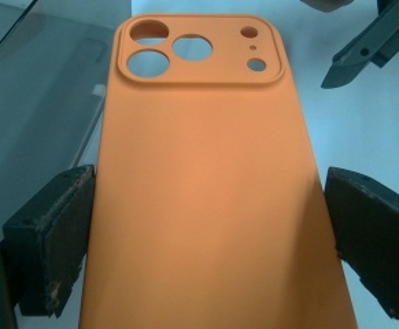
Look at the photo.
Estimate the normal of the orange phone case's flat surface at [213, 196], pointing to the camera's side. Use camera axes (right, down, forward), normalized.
[0.11, -0.47, -0.88]
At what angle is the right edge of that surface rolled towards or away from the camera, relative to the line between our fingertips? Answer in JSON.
{"direction": "away", "degrees": 3}
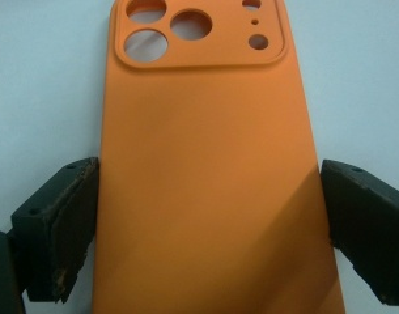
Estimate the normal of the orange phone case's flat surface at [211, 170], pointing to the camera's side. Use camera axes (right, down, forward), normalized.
[0.08, -0.31, -0.95]
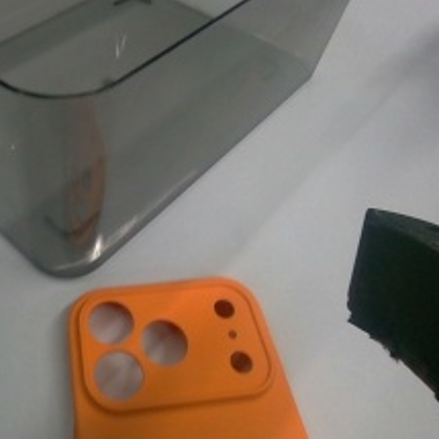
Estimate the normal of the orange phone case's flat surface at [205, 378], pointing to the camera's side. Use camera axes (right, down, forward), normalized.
[0.25, -0.57, -0.78]
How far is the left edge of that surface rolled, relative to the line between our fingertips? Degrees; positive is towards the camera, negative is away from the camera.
2
